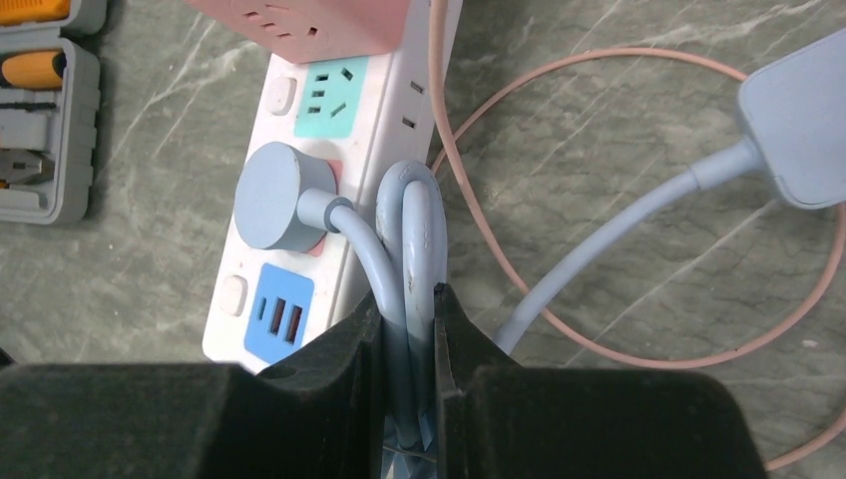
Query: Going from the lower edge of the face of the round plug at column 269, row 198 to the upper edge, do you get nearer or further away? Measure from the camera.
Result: Further away.
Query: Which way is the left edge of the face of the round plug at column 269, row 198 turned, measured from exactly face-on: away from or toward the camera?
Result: Away.
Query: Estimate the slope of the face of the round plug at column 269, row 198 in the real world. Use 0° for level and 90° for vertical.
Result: 12 degrees.
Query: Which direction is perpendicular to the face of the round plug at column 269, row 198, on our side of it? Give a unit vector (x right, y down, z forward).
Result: [-0.51, -0.10, -0.86]
